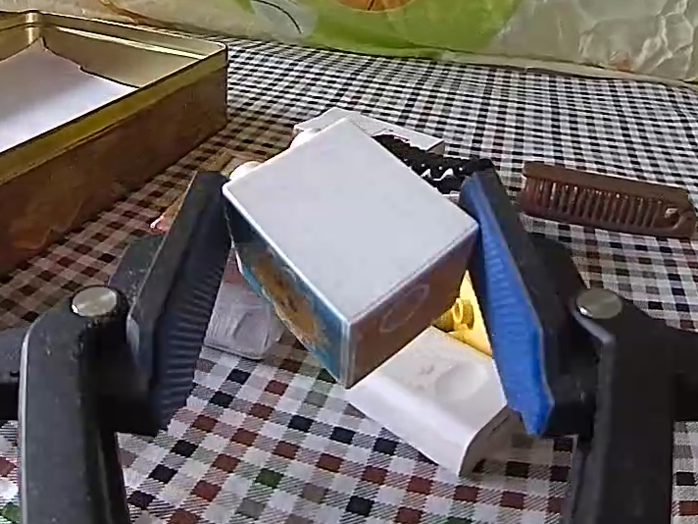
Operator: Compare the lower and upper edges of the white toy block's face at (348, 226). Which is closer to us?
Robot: Lower.
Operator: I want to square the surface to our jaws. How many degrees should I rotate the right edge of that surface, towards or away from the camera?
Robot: Turn it towards the camera by 1°.
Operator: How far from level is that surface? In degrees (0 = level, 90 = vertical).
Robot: 23°.
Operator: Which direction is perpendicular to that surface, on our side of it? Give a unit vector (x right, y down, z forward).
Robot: [0.03, -0.51, -0.86]
